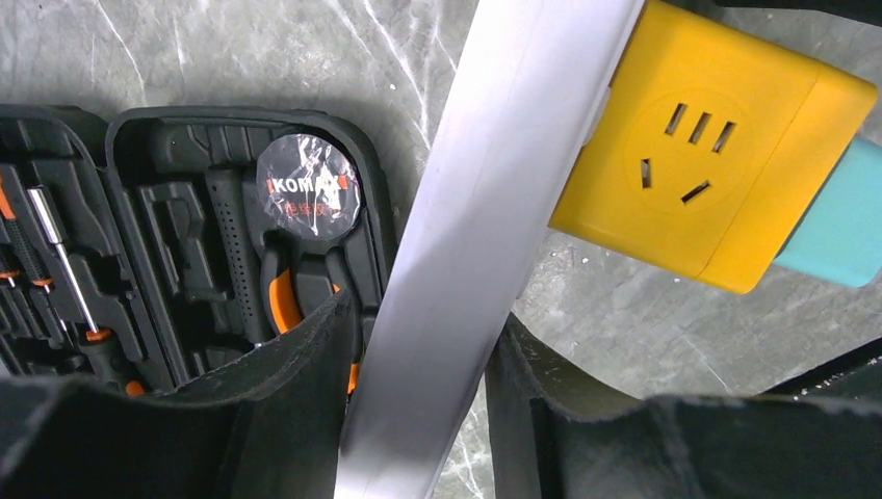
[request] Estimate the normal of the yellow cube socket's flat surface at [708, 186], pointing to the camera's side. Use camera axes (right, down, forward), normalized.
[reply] [-0.10, 0.34, -0.93]
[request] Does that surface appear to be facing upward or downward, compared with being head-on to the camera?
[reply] down
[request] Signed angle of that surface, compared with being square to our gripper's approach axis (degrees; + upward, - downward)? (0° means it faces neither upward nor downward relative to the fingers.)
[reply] 30
